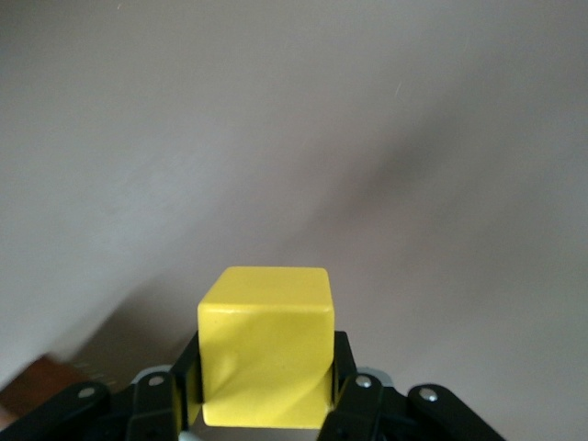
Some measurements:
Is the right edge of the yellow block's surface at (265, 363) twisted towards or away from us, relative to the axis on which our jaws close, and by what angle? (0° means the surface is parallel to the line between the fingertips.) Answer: 4 deg towards
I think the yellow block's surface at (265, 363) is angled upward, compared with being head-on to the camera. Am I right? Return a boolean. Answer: false
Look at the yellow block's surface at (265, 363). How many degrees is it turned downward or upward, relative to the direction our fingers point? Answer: 1 deg down
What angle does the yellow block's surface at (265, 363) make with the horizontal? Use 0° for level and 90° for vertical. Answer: 8 deg
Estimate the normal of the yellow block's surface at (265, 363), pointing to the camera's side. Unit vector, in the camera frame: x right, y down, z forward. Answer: x=-0.07, y=0.13, z=-0.99
